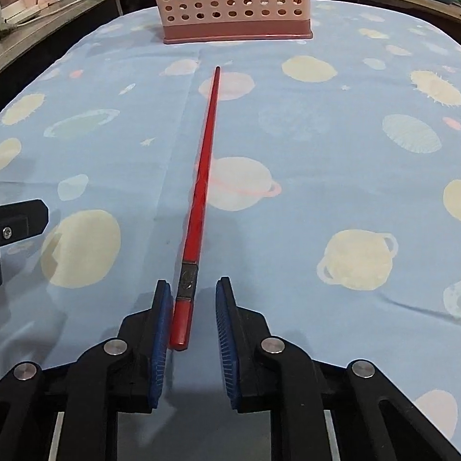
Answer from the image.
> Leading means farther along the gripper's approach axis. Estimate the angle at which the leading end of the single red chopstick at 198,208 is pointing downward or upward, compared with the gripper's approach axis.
39° up.
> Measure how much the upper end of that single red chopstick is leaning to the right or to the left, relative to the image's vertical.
8° right.
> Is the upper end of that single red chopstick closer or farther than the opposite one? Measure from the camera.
Farther.
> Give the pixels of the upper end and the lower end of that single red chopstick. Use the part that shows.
218,66 and 177,351
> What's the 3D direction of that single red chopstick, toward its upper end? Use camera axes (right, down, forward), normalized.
x=0.05, y=-0.82, z=0.56
